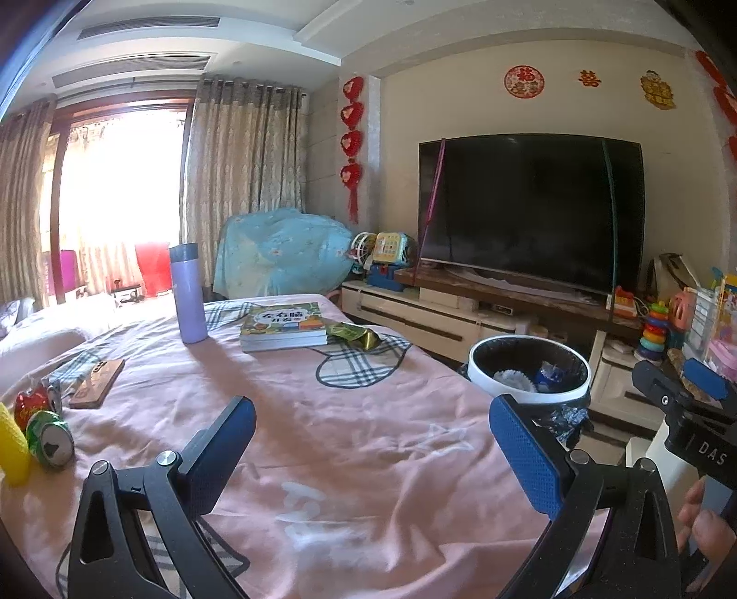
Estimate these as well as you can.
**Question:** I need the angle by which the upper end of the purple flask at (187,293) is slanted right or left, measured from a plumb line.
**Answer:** 0°

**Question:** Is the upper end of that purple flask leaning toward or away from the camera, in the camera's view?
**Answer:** Toward

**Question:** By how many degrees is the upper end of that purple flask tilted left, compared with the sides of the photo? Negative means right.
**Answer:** 8

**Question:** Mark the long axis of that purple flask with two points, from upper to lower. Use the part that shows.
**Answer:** (181,244) and (196,342)

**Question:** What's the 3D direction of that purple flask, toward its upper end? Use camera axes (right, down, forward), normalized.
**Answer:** [-0.03, -0.97, -0.23]

